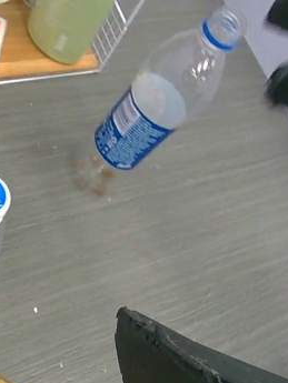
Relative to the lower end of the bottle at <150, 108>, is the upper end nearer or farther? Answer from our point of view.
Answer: nearer
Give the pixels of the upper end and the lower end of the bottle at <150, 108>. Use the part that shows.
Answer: <237, 13> and <79, 185>
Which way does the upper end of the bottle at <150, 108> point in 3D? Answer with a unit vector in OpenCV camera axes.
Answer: [0.57, -0.49, -0.66]
